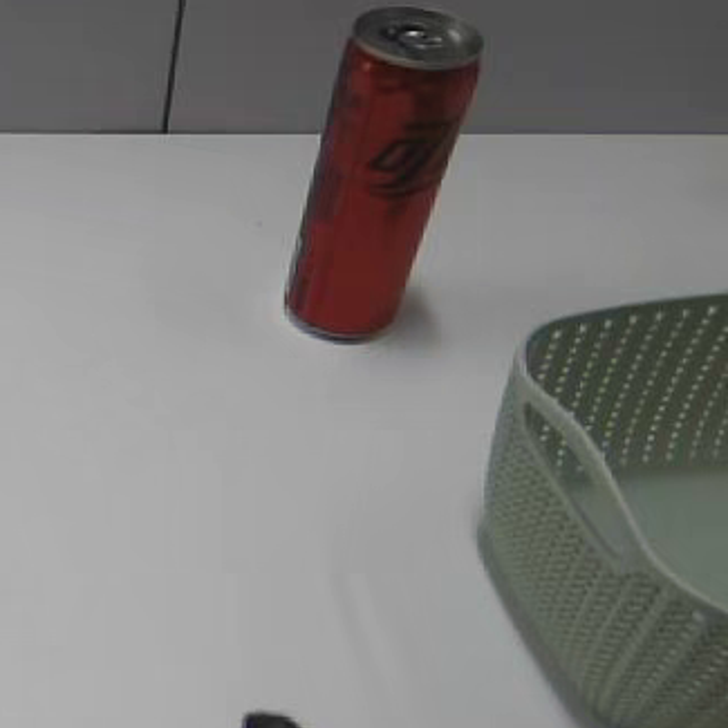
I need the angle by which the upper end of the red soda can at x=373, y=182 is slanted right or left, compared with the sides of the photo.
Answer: right by 14 degrees
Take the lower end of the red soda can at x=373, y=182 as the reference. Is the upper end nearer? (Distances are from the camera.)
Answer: yes
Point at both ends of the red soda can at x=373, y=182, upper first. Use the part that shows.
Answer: x=418, y=8 and x=332, y=340
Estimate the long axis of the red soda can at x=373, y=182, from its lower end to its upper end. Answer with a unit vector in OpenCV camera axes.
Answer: (0.20, -0.81, -0.54)
